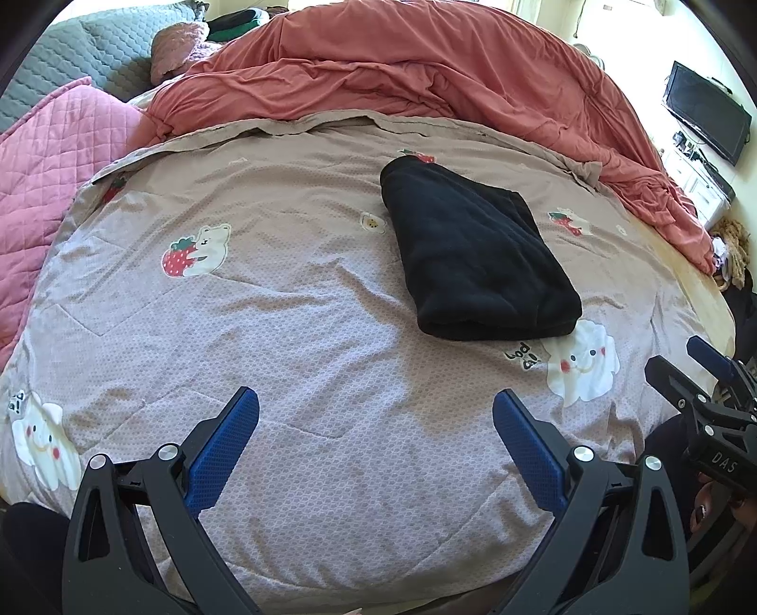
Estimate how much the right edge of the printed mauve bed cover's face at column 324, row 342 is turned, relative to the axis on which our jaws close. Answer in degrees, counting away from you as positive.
5

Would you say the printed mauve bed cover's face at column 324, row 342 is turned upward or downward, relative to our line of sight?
Up

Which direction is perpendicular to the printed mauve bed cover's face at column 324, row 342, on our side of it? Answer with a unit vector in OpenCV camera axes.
[0.11, -0.59, -0.80]

